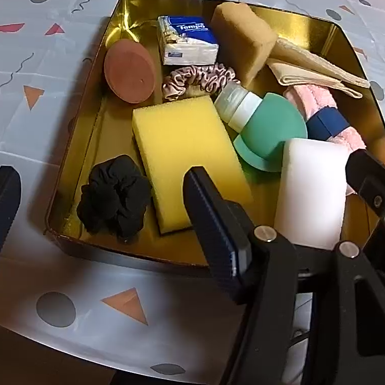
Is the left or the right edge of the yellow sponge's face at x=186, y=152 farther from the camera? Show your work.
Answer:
Normal (right, down, forward): (0.20, -0.33, -0.92)
Result: The right edge.
